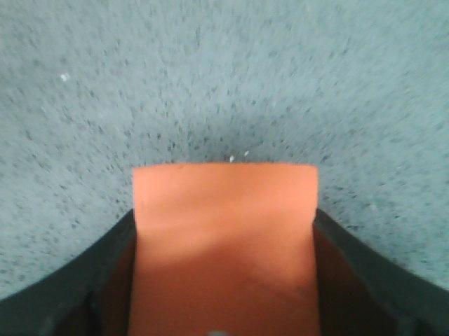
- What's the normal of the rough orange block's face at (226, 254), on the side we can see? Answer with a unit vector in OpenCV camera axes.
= (0.08, -0.14, -0.99)
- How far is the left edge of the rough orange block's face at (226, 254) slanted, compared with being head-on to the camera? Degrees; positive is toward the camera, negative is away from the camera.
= 5
